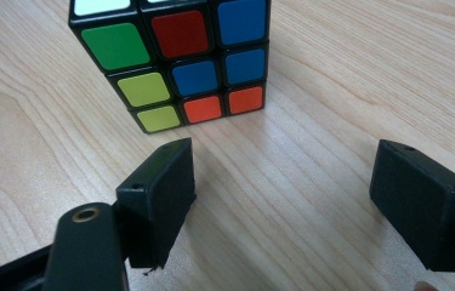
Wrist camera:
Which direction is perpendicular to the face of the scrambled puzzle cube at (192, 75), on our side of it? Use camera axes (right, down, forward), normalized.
(0.23, 0.83, -0.50)
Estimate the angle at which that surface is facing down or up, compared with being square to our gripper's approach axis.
Down by 42 degrees.
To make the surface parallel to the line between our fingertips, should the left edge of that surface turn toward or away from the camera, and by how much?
Turn it away from the camera by 17 degrees.
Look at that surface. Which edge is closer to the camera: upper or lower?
Upper.
